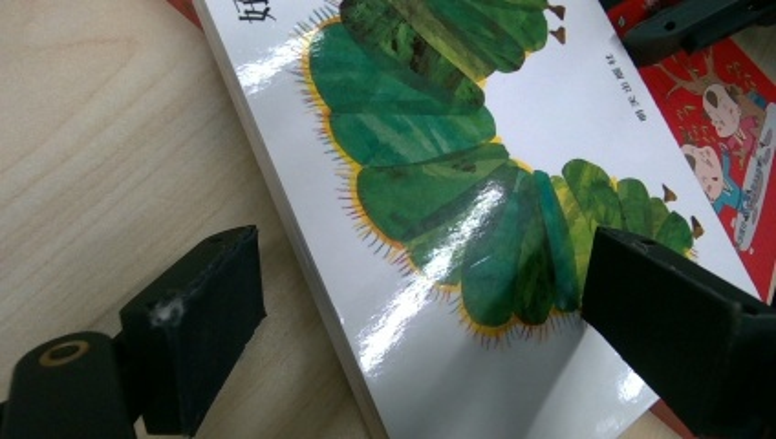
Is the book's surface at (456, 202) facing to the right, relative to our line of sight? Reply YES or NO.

YES

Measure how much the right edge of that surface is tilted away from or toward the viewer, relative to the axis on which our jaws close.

Away from the viewer by 18°.

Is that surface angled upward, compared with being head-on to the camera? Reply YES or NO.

YES

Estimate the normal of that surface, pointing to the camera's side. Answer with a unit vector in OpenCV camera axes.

(0.31, -0.22, -0.92)

